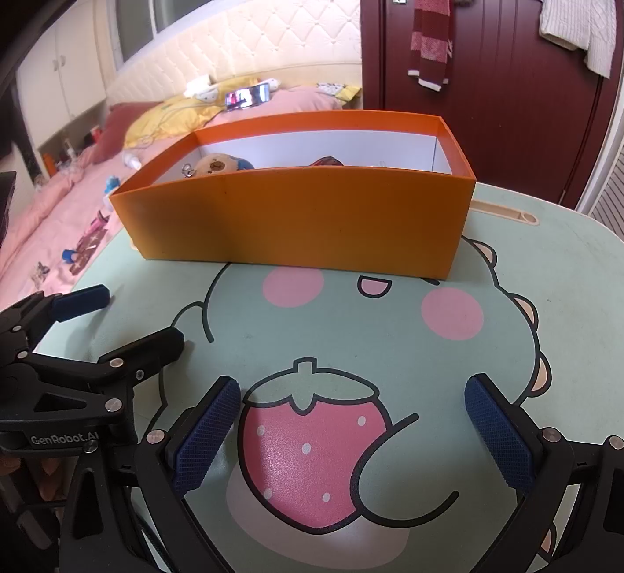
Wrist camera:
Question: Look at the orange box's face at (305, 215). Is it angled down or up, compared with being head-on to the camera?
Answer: down

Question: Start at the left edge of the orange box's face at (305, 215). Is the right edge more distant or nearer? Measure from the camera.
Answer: nearer

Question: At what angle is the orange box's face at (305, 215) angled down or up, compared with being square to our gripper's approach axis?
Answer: down by 38 degrees

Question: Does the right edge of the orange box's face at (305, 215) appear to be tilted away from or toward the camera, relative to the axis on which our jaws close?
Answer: toward the camera

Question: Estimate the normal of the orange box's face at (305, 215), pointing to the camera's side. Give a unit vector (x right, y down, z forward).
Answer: x=-0.24, y=0.76, z=-0.61

